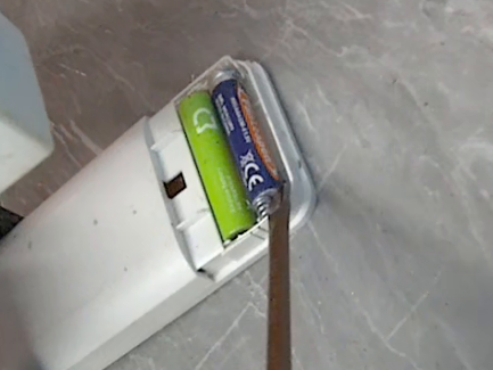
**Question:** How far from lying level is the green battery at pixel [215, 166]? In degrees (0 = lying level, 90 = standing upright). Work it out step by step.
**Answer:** Ends: upper [190, 95]; lower [240, 236]
Axis, lower to upper (right, down, forward): x=-0.33, y=-0.86, z=0.39
Up: x=-0.62, y=-0.30, z=-0.73
Result: 10°

